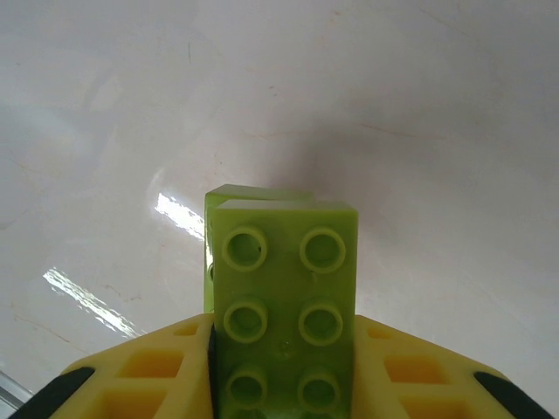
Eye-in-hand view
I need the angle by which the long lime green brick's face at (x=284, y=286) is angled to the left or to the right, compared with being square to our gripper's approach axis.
2 deg to the left
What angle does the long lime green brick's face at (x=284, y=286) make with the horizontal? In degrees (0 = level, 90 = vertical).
10 deg
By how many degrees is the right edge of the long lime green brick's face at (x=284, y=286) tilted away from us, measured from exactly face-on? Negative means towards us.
-2
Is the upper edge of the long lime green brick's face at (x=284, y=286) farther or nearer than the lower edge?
nearer
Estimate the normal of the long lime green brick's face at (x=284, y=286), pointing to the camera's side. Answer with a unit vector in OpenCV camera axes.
[-0.04, 0.12, -0.99]
